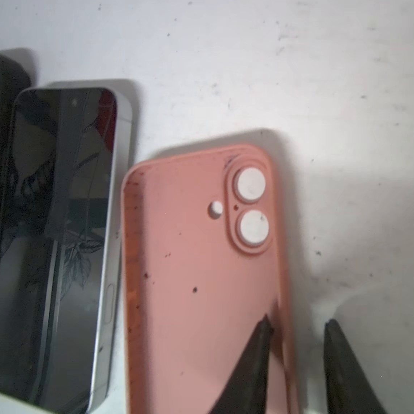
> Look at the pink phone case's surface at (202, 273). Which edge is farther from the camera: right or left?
The left edge.
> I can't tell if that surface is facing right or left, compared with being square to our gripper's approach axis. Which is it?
Left.
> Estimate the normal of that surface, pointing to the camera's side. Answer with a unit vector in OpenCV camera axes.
x=-0.54, y=-0.02, z=-0.84
